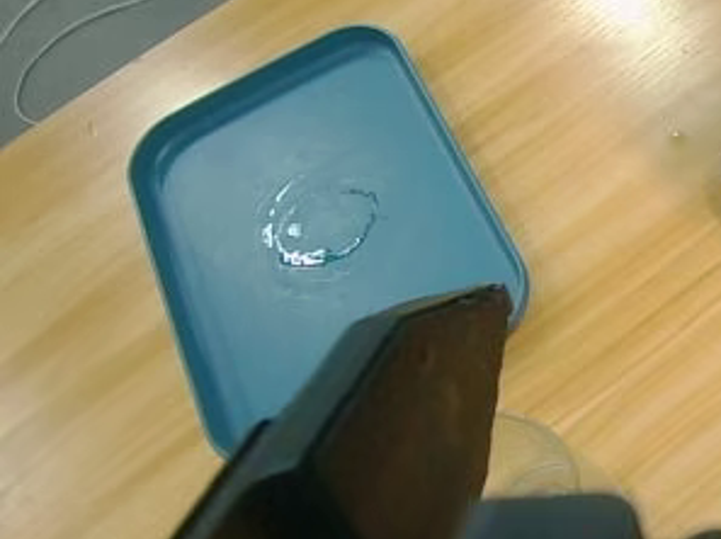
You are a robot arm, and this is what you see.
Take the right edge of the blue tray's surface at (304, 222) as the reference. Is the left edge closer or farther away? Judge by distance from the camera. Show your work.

Normal (right, down, forward): x=-0.52, y=-0.41, z=-0.74
Result: Farther away

